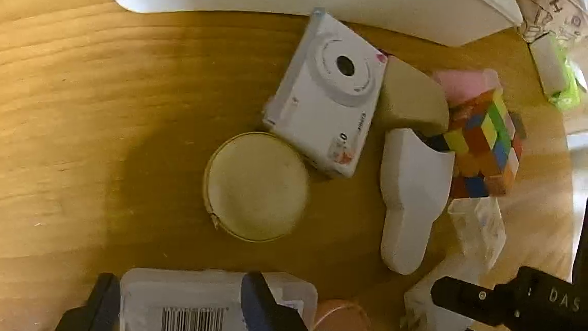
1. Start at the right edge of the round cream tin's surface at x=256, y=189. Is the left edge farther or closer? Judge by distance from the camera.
Closer.
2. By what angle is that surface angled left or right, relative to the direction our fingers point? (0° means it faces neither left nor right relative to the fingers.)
4° right.
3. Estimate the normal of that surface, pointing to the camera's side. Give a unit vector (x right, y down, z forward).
x=0.42, y=-0.12, z=-0.90
